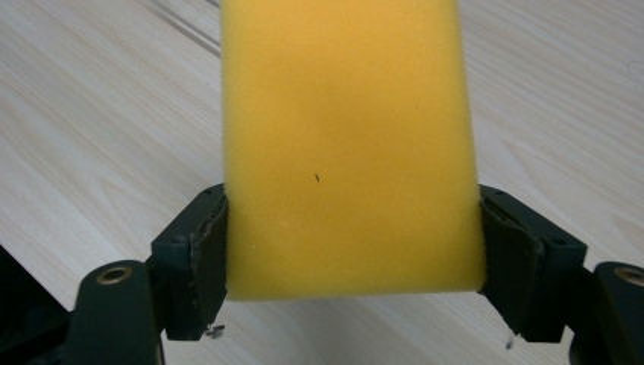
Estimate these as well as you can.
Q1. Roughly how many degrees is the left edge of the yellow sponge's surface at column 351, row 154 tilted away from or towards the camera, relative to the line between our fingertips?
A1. 1 degree away.

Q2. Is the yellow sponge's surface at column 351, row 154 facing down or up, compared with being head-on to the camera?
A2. Up.

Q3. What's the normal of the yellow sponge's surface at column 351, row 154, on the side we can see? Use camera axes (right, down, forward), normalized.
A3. x=0.00, y=-0.07, z=-1.00

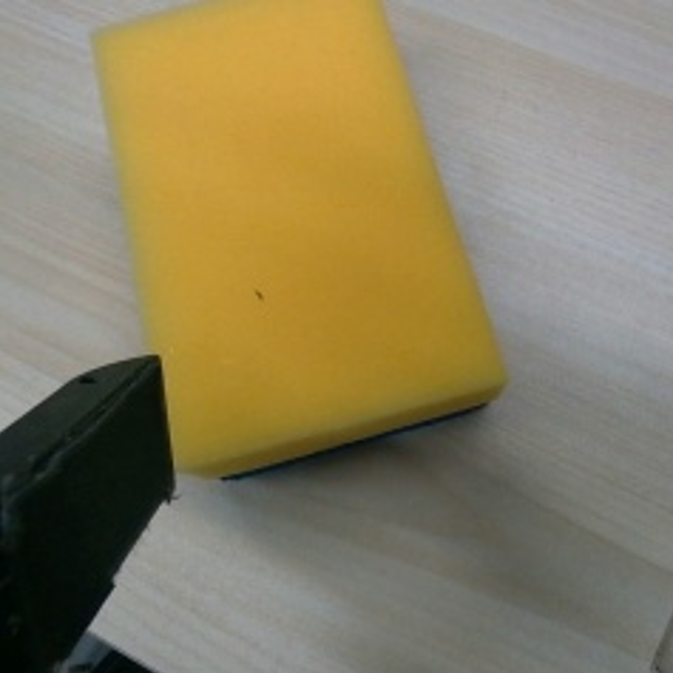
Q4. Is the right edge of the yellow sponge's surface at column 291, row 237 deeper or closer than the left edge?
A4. Closer.

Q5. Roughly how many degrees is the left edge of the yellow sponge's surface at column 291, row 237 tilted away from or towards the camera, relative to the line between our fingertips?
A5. 3 degrees away.

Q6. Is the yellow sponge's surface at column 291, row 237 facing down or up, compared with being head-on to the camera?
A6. Up.

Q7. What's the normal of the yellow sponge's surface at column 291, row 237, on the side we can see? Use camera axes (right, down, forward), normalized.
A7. x=-0.14, y=-0.25, z=-0.96

